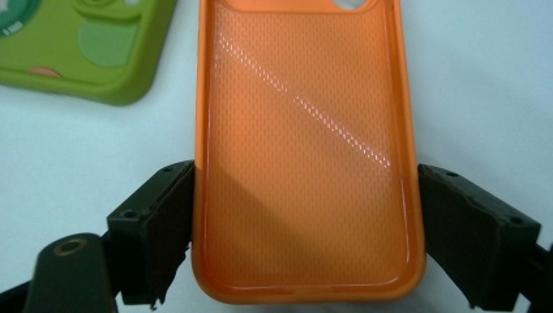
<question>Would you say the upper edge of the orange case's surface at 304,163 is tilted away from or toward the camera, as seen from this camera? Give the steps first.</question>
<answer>Normal (right, down, forward): x=0.02, y=-0.22, z=-0.97
Result: Away from the camera.</answer>
